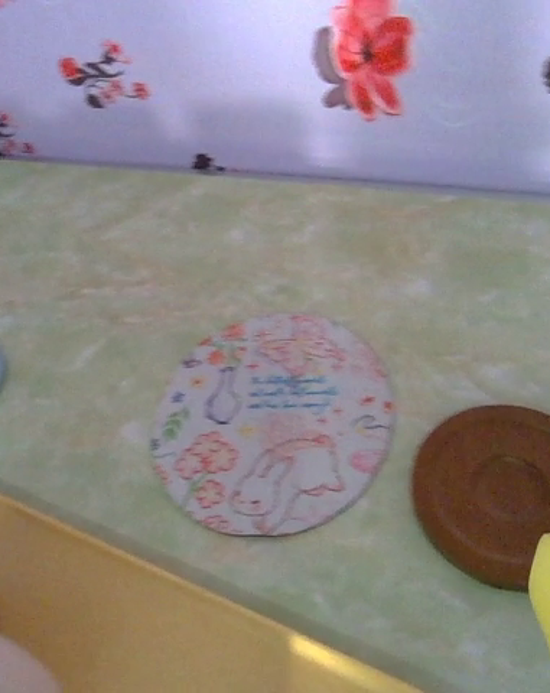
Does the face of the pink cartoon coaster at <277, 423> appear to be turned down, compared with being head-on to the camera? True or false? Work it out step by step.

Normal (right, down, forward): (-0.20, -0.62, -0.76)
Result: False.

